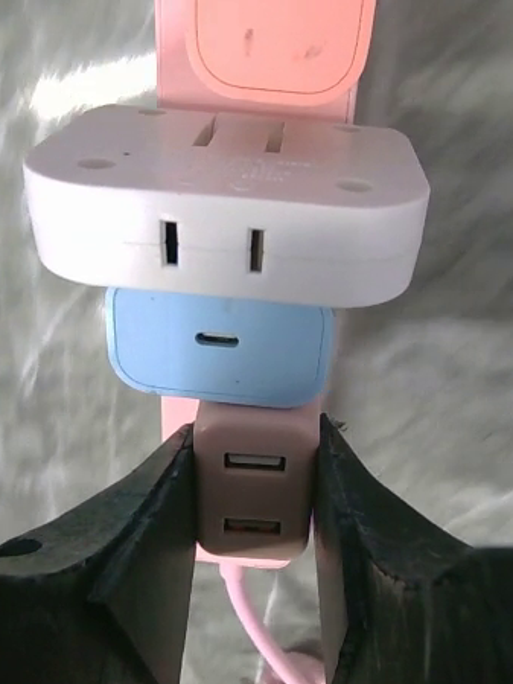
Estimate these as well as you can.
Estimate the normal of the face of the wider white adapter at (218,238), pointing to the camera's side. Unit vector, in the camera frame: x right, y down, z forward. (-0.09, 0.51, -0.86)
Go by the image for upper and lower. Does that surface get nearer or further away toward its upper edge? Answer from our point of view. nearer
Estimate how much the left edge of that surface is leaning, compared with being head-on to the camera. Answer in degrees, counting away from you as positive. 9
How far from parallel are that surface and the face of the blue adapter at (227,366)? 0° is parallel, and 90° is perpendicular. 2°
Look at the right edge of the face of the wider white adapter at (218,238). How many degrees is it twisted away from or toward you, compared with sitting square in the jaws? toward by 3°
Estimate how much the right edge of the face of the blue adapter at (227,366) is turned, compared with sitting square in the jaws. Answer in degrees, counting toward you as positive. 1
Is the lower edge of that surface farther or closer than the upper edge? farther
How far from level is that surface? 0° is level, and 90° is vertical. 13°
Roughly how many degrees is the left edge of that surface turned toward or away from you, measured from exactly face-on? away by 7°
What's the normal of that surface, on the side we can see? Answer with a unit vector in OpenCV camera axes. (-0.07, 0.49, -0.87)
